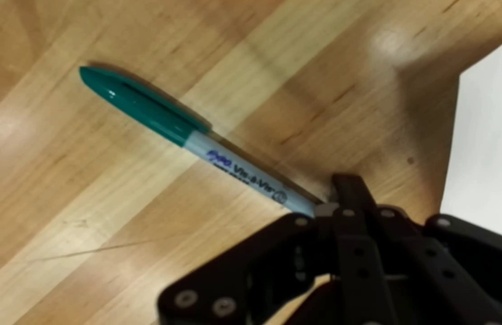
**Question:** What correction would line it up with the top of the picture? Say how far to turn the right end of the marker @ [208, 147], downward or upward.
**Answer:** Turn it up by 33°.

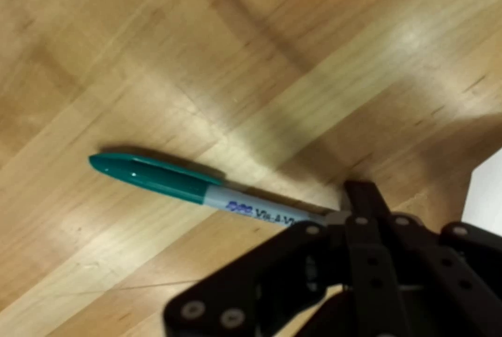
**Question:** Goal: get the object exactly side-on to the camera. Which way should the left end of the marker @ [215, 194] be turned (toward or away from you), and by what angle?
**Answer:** Turn it away from me by 2°.

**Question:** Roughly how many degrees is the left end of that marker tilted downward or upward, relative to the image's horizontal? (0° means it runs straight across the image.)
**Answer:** Up by 17°.

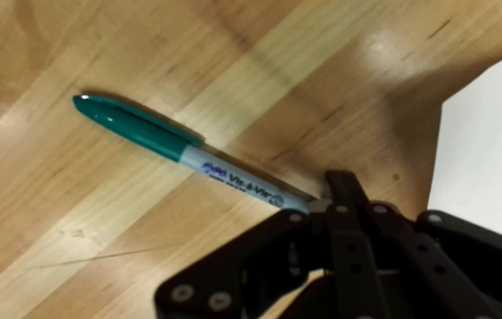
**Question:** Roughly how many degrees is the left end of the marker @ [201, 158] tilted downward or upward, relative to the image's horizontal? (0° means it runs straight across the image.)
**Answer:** Up by 27°.

